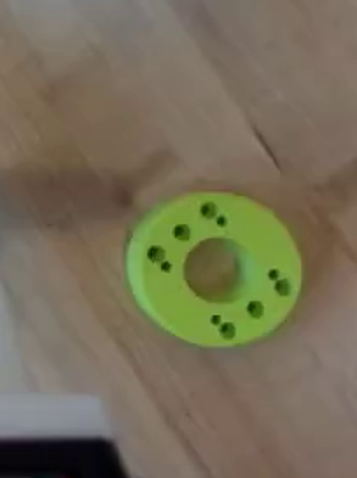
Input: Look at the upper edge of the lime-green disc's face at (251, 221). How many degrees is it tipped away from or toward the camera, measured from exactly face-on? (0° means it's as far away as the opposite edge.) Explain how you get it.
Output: Normal (right, down, forward): [0.39, 0.03, -0.92]
Result: 0°
